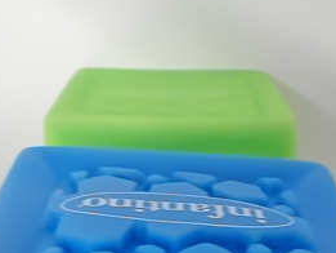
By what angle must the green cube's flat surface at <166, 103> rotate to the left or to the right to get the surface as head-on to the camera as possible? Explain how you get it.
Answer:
Normal (right, down, forward): [0.02, -0.96, -0.30]
Result: Turn it 5 degrees to the left
